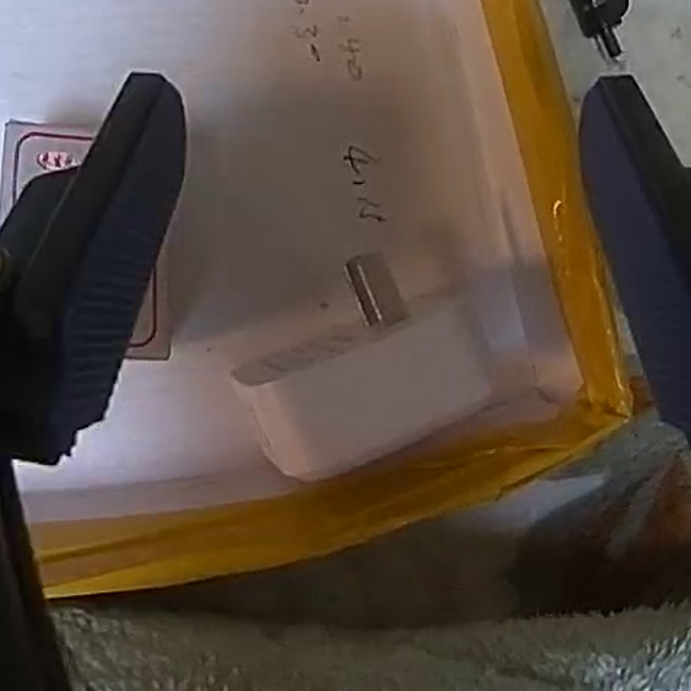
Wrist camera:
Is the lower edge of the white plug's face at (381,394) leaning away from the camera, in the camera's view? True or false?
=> true
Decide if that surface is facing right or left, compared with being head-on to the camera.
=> right
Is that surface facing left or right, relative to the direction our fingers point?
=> right
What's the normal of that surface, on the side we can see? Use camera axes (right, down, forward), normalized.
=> x=0.23, y=0.09, z=-0.97
